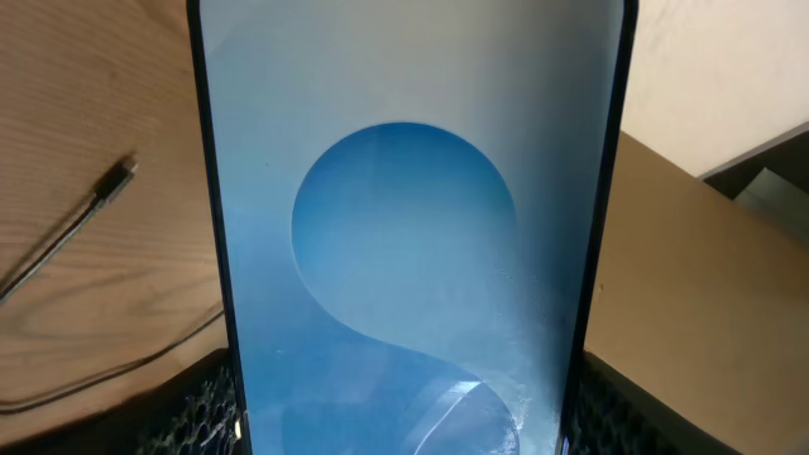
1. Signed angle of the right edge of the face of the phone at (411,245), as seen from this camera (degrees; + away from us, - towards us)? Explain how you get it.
Normal (right, down, forward): [-0.02, 0.27, -0.96]
Result: 0
